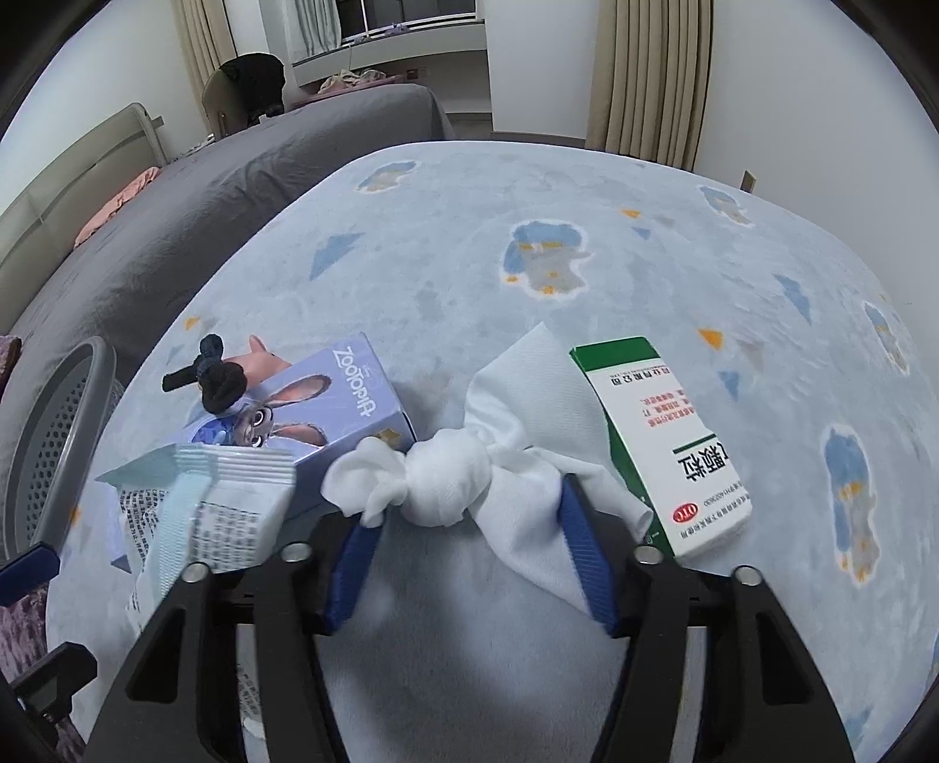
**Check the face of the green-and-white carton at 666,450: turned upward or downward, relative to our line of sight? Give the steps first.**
Normal (right, down, forward): (-0.02, -0.61, -0.79)
Result: upward

